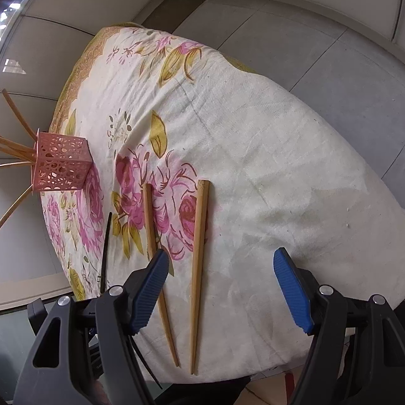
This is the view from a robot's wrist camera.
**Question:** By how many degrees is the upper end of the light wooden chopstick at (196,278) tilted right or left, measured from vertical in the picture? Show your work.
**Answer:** Ends: upper (203,180); lower (193,374)
Result: 3° right

